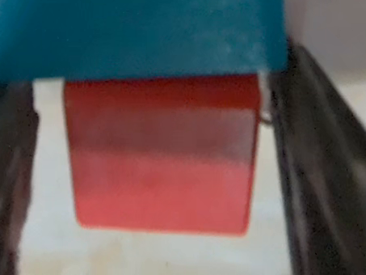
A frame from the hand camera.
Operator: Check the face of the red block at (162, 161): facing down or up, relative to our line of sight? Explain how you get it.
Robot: Normal (right, down, forward): (0.00, 0.82, -0.57)
Result: down
